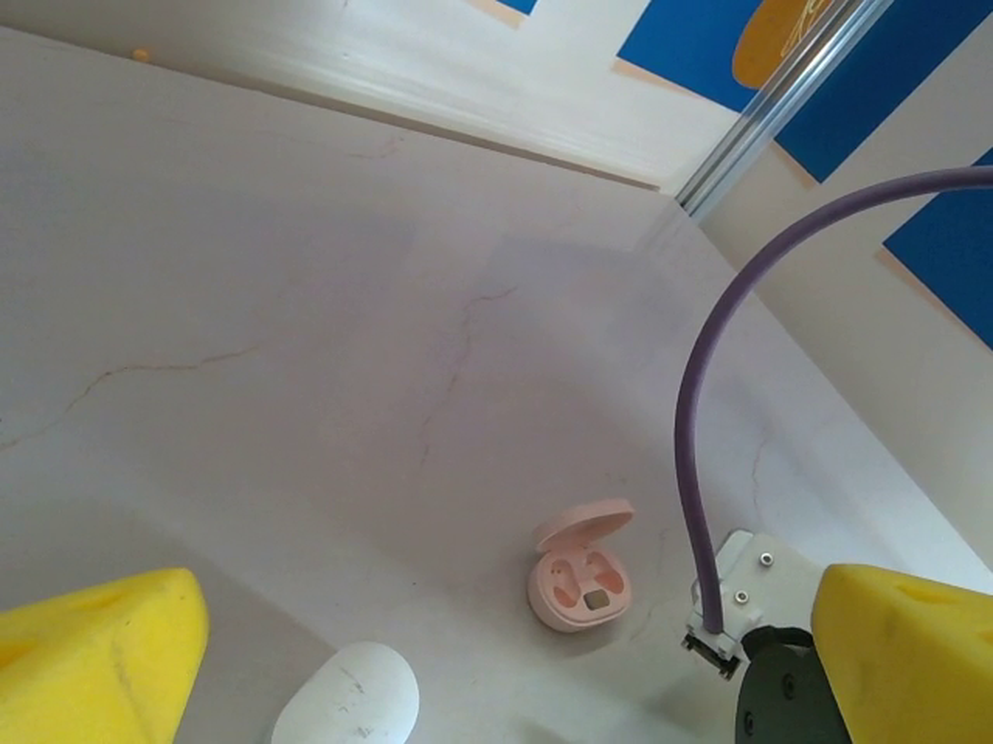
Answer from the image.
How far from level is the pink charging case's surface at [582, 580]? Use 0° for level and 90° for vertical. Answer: 3 deg
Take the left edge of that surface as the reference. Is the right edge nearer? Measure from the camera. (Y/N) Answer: N
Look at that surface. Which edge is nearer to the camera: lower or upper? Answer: Lower
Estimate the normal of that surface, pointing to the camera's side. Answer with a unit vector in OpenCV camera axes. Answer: [0.44, -0.61, -0.66]
